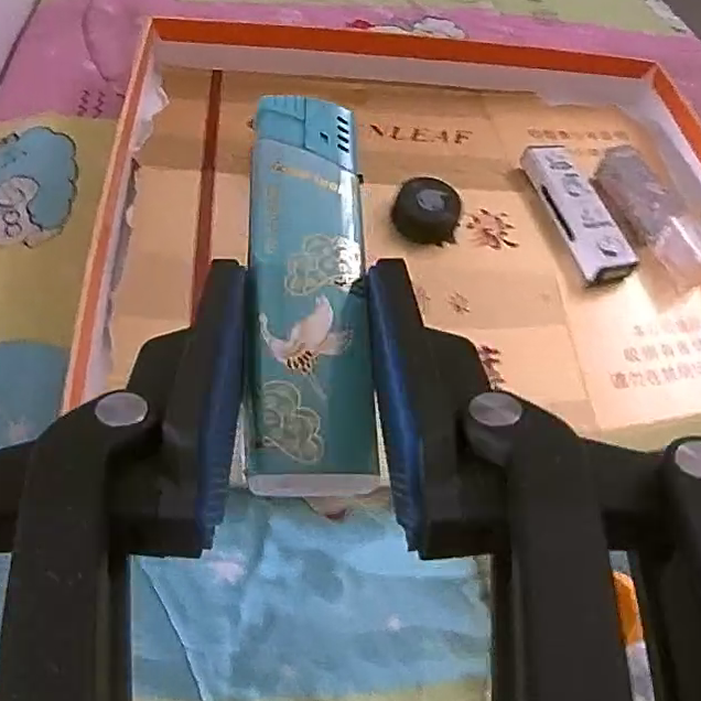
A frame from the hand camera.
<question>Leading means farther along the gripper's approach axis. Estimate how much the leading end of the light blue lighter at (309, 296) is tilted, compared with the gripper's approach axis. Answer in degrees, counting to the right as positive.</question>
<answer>-2</answer>
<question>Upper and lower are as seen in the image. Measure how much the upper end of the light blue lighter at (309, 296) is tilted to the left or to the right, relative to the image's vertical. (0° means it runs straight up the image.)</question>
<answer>to the left by 2°</answer>
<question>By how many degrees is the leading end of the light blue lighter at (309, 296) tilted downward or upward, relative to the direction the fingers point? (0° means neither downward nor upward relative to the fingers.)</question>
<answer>upward by 35°</answer>
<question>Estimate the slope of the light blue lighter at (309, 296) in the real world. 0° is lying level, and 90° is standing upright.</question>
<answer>11°</answer>
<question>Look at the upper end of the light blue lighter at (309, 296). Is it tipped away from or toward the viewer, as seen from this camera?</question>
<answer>away from the viewer</answer>
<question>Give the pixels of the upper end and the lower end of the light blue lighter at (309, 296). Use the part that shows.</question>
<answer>(304, 94) and (315, 496)</answer>
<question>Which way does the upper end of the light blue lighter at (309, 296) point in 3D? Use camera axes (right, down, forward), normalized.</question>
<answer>[-0.05, -0.95, 0.32]</answer>
